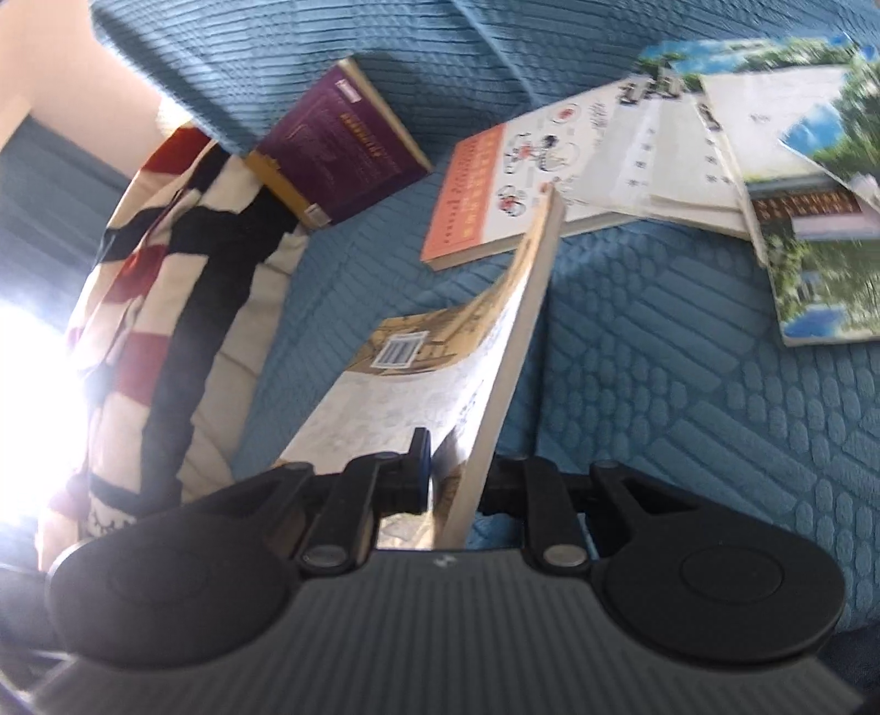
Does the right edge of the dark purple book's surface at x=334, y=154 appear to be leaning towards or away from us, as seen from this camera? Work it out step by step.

Normal (right, down, forward): [-0.36, 0.79, -0.50]
Result: towards

